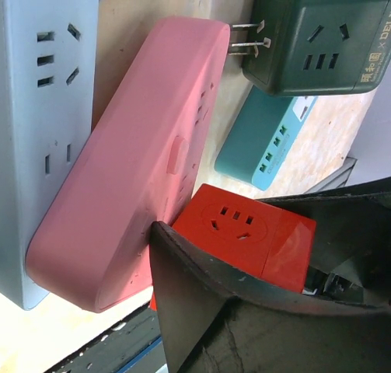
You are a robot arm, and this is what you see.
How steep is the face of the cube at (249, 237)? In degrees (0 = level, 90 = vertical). 83 deg
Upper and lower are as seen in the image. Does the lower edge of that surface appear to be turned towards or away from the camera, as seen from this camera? towards
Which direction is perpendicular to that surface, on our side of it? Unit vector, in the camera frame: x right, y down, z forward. x=0.16, y=-0.74, z=-0.66
